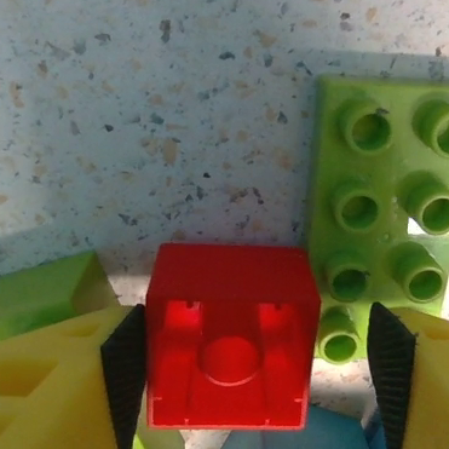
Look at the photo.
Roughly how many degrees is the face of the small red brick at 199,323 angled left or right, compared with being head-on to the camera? left by 5°
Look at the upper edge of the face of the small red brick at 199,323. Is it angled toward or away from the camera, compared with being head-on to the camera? toward the camera
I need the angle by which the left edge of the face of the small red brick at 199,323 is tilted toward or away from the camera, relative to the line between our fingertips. toward the camera by 2°
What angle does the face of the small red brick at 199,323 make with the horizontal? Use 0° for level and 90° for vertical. 6°
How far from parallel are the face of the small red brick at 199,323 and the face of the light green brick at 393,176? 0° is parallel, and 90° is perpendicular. 6°
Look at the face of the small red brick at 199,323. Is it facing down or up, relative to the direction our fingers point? up
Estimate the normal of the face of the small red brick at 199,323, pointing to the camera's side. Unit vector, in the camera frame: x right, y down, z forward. [-0.04, 0.37, -0.93]
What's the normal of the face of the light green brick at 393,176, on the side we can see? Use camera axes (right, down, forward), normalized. [-0.06, 0.46, -0.89]
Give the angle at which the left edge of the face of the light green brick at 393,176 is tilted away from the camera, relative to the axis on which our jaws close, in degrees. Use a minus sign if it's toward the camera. -1
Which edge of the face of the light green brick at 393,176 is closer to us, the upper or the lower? the upper edge
